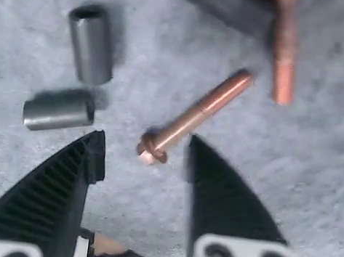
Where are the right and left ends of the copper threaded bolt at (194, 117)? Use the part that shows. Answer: (249, 72) and (141, 159)
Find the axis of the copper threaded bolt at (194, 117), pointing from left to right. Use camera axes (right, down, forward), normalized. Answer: (0.72, -0.59, -0.36)
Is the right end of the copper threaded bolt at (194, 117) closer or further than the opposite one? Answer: closer
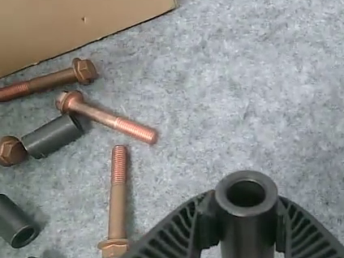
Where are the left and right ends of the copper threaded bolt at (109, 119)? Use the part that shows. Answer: (58, 96) and (156, 140)
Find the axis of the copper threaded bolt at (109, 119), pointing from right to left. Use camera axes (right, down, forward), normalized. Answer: (-0.85, -0.38, 0.36)
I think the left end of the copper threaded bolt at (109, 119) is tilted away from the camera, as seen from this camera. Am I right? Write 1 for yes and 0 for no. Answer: 1
